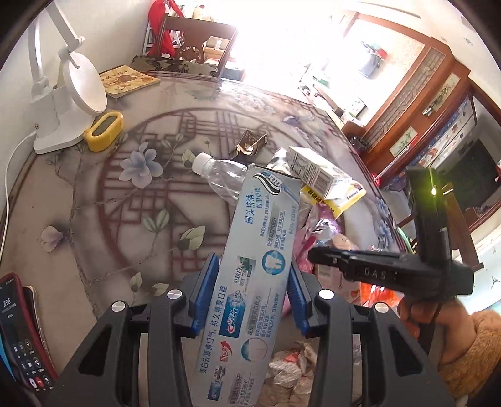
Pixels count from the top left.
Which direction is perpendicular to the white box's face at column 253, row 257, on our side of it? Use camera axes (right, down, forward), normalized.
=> x=0.19, y=-0.42, z=-0.89
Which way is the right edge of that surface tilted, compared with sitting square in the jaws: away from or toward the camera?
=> away
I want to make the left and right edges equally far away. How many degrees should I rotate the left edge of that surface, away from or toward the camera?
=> turn it 12 degrees away from the camera
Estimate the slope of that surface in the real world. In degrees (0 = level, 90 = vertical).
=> 14 degrees
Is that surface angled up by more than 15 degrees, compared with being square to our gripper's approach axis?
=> yes
